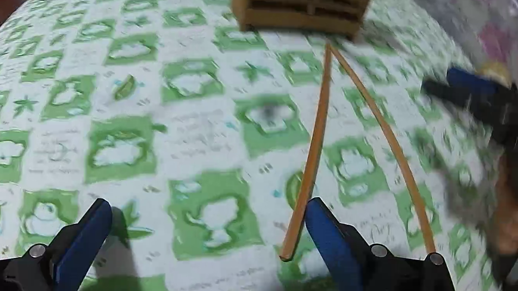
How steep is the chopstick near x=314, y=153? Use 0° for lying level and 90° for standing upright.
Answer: 0 degrees
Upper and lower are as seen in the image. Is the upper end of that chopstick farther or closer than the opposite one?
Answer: farther
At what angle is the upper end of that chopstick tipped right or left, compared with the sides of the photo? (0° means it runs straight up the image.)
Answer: 12 degrees right
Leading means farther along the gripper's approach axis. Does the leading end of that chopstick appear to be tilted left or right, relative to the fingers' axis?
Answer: right
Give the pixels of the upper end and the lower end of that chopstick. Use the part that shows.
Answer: x=329, y=41 and x=283, y=261
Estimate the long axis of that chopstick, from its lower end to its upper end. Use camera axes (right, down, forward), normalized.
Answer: x=0.30, y=-0.76, z=0.57
